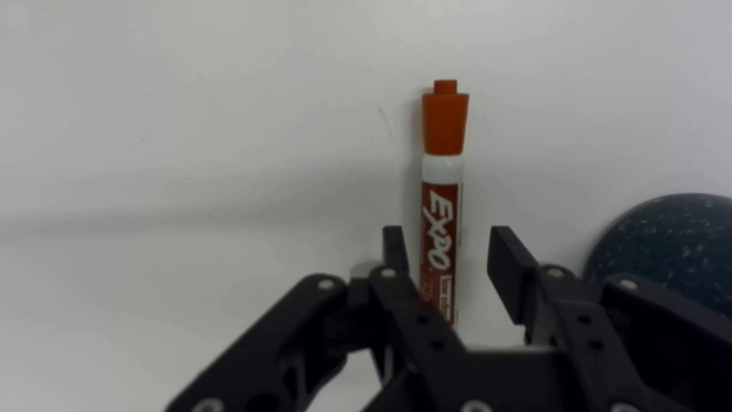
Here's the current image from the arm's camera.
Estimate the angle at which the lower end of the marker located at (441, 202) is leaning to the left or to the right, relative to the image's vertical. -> Left by 2°
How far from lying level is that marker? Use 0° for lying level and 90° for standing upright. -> 2°
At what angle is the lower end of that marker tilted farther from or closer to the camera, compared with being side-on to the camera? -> Farther by 17°
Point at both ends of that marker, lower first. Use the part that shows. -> (436, 323) and (445, 80)
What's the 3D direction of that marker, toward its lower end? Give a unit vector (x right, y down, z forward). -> [0.01, 0.96, 0.28]
